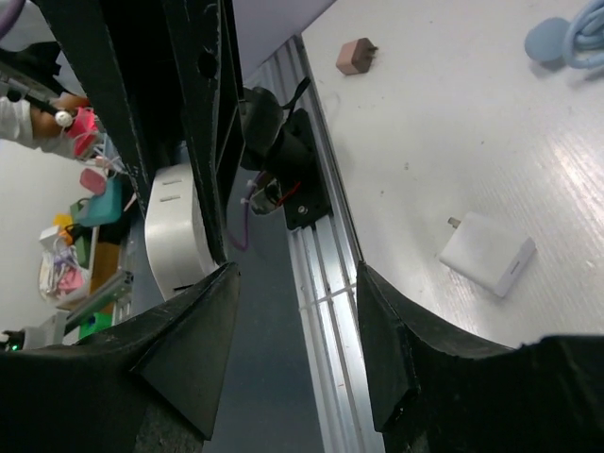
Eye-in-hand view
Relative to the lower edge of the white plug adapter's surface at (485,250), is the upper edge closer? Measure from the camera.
nope

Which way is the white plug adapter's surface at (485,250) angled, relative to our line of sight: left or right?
left

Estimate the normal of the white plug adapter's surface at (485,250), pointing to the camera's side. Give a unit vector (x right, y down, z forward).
[-0.64, -0.31, -0.70]

